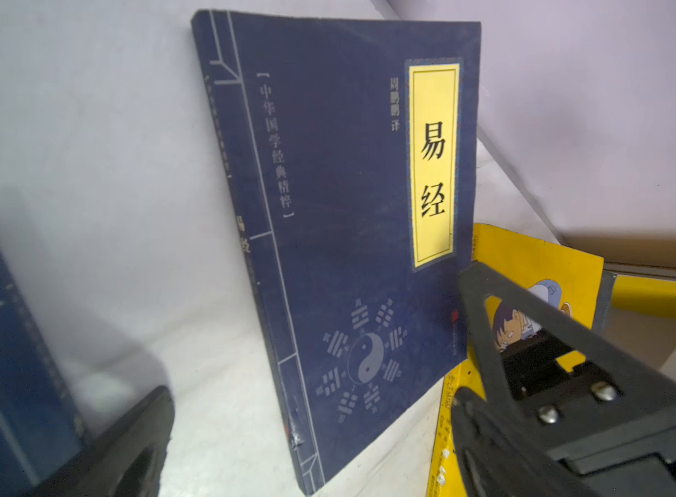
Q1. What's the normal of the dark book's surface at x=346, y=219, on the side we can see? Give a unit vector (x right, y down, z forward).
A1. [0.57, 0.18, -0.80]

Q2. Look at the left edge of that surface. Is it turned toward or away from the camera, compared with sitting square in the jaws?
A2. toward

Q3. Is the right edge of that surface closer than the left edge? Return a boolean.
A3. false

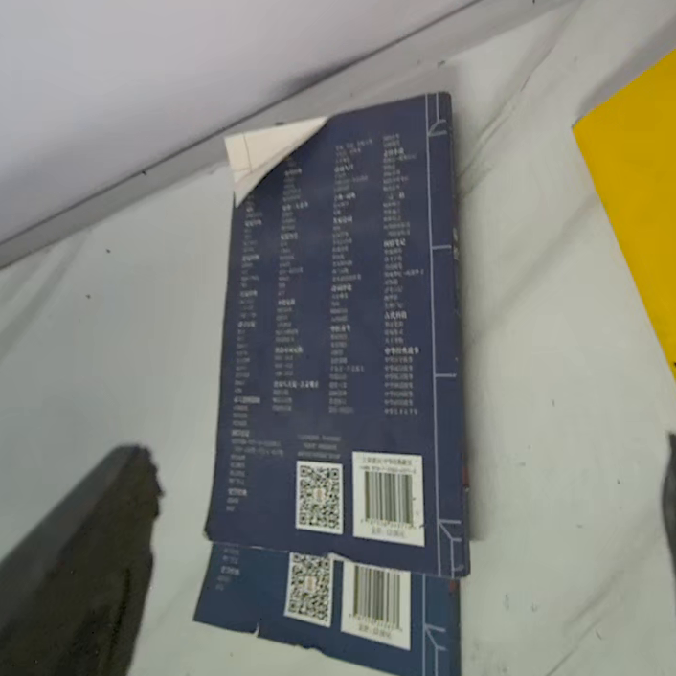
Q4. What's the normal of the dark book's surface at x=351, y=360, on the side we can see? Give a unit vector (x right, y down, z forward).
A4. [-0.58, -0.02, -0.82]

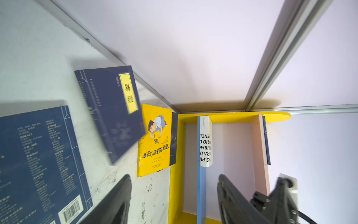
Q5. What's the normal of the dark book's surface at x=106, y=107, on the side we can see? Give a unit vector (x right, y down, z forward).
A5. [0.93, -0.04, -0.35]

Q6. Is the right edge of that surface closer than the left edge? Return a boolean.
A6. false

